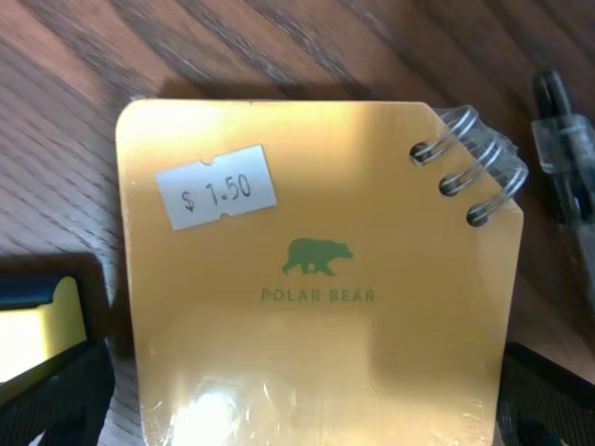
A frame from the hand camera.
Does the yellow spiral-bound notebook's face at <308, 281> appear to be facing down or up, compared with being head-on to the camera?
Down
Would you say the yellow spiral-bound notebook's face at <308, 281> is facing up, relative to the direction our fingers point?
Yep
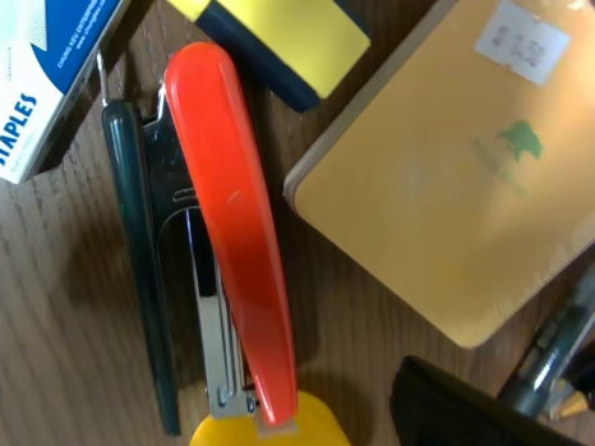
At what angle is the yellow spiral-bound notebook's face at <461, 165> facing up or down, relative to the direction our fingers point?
Up by 6°
